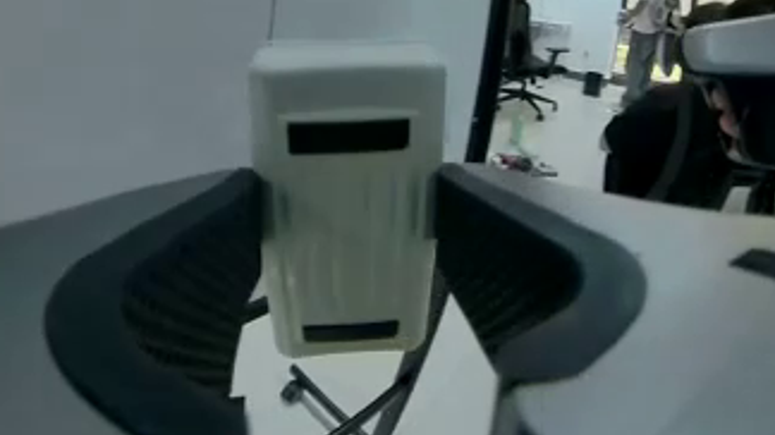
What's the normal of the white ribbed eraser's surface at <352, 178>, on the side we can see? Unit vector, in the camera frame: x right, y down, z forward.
[0.16, 0.58, -0.80]
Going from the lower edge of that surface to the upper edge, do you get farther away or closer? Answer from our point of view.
Closer
